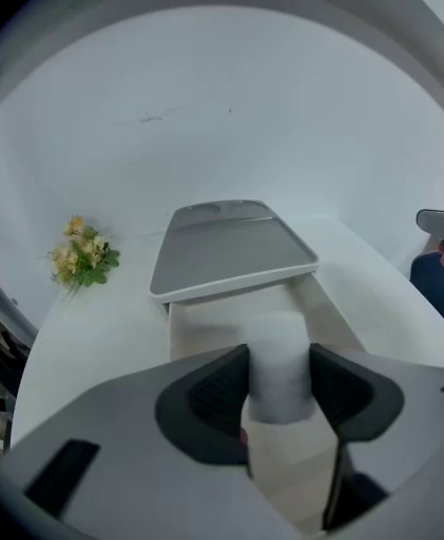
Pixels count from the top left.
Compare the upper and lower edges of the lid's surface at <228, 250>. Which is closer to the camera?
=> lower
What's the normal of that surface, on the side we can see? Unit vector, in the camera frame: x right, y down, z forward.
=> [-0.13, -0.74, -0.67]
